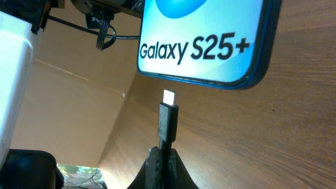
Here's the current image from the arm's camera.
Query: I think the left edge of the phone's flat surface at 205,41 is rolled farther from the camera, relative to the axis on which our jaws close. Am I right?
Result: Yes.
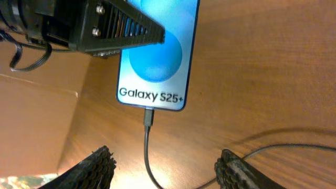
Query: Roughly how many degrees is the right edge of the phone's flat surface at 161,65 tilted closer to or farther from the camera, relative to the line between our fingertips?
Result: 6° closer.
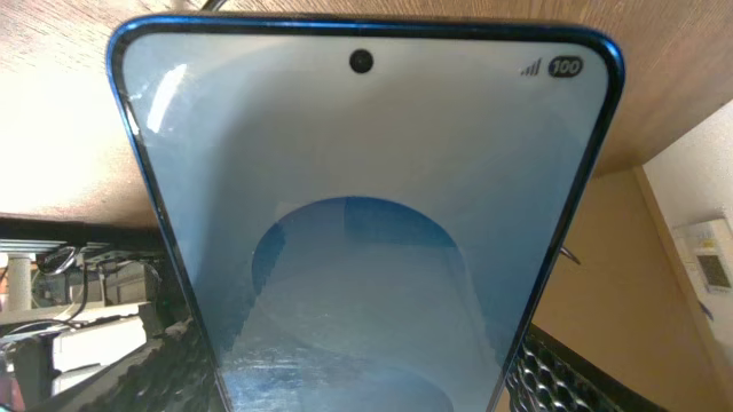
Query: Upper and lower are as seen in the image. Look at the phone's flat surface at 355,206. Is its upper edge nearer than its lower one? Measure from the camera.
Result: Yes.
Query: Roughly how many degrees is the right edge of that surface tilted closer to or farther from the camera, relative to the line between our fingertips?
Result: 1° closer.
